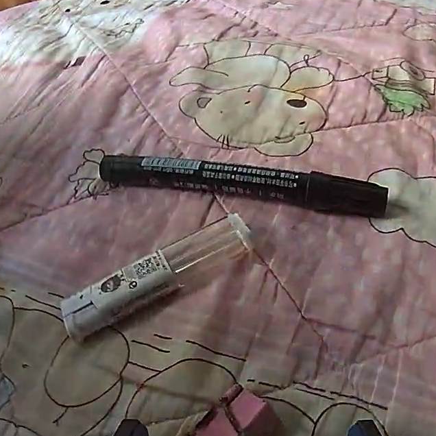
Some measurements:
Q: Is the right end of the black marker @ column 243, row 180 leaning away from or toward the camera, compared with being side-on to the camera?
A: Toward.
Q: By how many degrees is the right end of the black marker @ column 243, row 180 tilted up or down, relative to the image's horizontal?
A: 7° down.
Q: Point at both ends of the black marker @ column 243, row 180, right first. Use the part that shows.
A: column 386, row 203 and column 99, row 167
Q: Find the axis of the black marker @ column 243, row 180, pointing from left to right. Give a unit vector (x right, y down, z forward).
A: (0.94, 0.14, -0.32)
